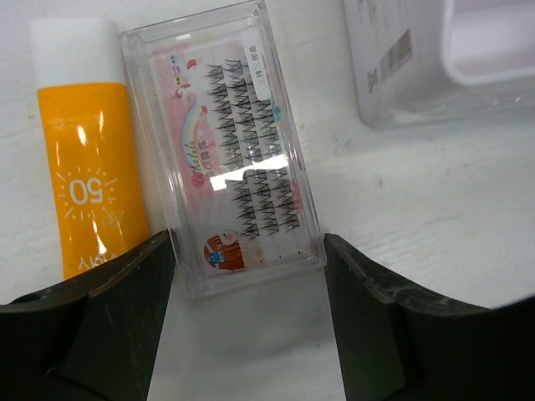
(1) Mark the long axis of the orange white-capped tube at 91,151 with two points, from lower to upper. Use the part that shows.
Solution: 109,270 and 71,14
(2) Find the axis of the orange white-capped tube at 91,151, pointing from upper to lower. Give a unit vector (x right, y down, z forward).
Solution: x=0.12, y=0.99, z=0.05
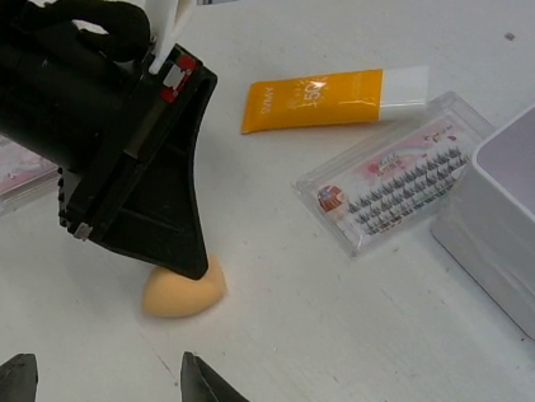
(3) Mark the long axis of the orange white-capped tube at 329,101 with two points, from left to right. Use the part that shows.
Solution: 241,109 and 428,91
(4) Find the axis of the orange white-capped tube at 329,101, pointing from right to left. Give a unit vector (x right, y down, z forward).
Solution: x=-0.98, y=-0.01, z=0.20
